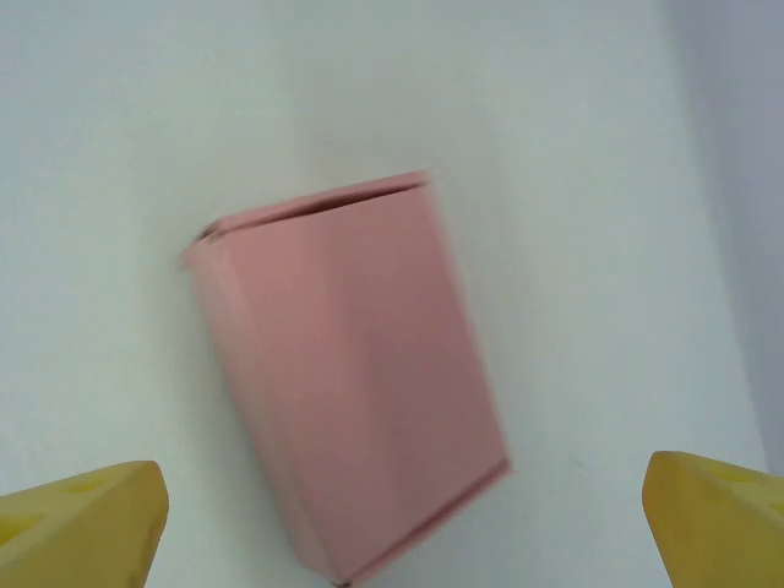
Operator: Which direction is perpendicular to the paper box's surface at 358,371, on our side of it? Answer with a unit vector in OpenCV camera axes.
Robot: x=0.53, y=-0.06, z=-0.85
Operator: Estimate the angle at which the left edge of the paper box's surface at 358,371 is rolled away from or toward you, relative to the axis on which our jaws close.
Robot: Toward by 33°.
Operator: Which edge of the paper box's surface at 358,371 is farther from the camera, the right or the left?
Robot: Right.
